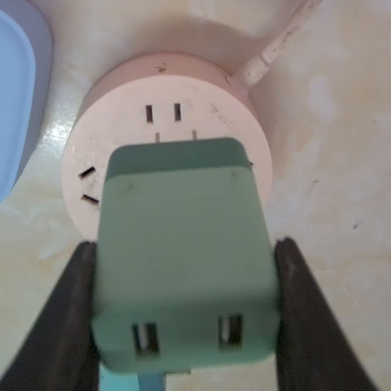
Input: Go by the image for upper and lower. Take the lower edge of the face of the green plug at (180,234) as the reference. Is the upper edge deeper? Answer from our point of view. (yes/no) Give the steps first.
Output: Normal (right, down, forward): x=-0.01, y=-0.67, z=-0.75
Result: yes
